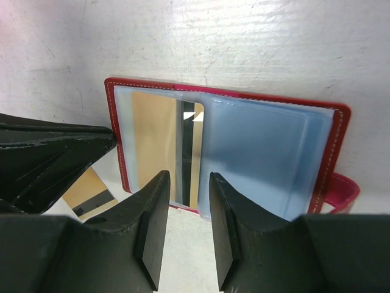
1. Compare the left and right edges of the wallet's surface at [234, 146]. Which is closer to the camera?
Right.
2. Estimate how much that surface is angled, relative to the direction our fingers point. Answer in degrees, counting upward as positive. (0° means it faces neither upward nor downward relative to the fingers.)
23
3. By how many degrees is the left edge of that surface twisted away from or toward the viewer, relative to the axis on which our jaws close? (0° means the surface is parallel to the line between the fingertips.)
25 degrees away.
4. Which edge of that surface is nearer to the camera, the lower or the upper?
Upper.
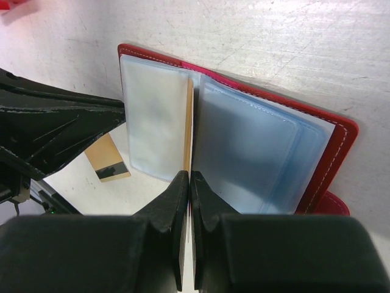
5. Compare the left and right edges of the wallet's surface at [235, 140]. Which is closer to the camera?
Right.
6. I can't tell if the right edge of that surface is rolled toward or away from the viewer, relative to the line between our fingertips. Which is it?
Toward.
